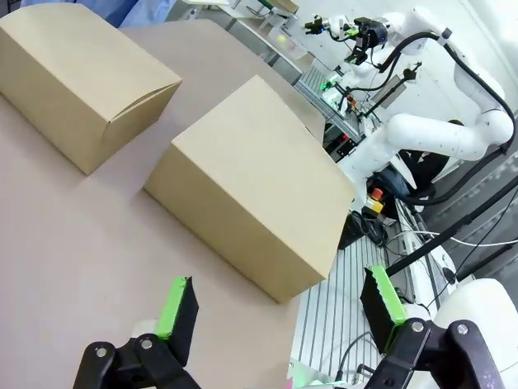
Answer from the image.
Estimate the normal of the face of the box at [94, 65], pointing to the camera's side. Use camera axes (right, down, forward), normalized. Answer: (0.62, -0.55, -0.55)
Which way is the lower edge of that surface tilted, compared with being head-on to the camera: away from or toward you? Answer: toward
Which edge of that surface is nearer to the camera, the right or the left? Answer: the left edge
